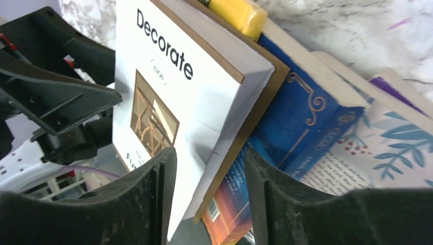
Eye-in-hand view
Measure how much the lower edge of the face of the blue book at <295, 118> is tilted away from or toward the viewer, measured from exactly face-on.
4° away from the viewer
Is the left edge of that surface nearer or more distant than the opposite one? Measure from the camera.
more distant
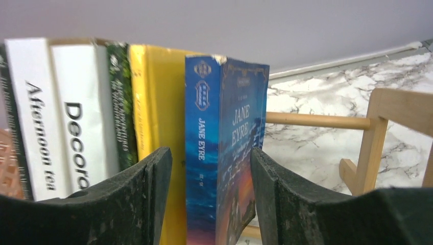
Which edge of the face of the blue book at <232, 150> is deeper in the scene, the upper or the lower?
the lower edge
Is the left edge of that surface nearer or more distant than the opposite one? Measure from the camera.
nearer
